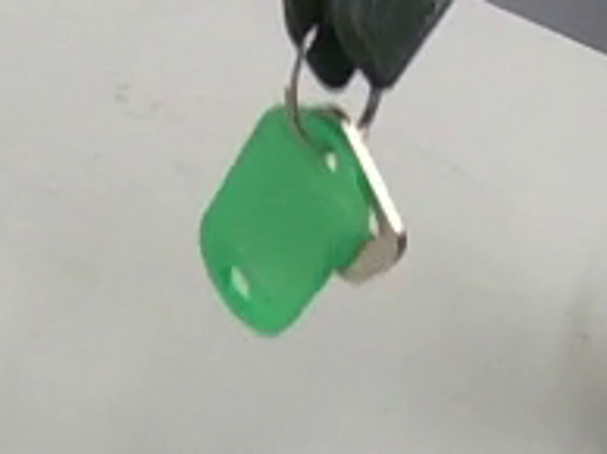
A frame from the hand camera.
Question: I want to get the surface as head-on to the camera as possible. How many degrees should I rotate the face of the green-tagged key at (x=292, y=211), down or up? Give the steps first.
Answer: Normal (right, down, forward): x=-0.45, y=0.11, z=-0.89
Result: turn it 6 deg up

